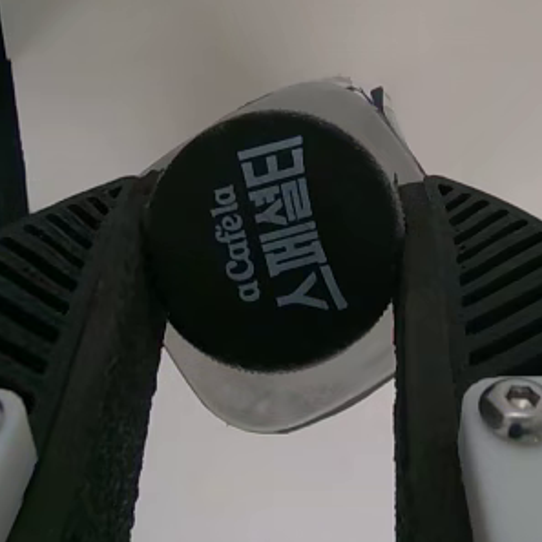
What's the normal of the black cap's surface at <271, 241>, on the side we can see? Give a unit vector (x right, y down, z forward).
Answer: [-0.14, 0.15, -0.98]
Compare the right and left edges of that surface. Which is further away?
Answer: left
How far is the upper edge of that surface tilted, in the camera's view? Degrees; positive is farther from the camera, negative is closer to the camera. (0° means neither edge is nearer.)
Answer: -7
